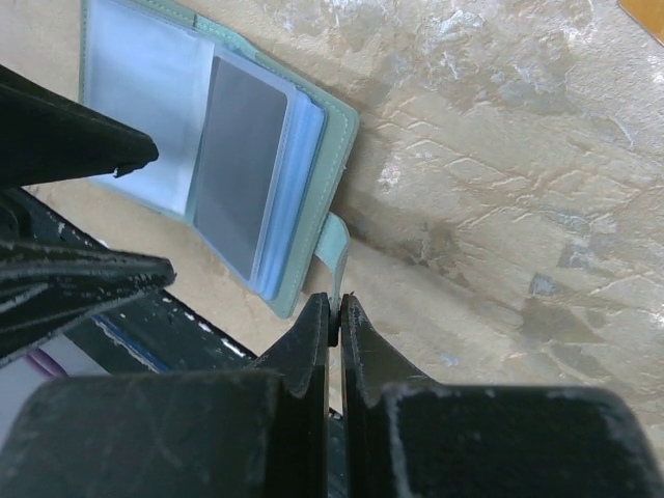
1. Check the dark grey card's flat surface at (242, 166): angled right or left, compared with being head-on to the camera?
left
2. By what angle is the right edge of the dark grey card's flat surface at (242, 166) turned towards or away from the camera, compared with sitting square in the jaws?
41° towards
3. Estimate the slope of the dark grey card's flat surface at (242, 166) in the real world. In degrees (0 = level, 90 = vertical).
13°
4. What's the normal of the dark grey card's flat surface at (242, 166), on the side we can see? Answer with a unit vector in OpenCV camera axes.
(-0.67, 0.20, -0.72)
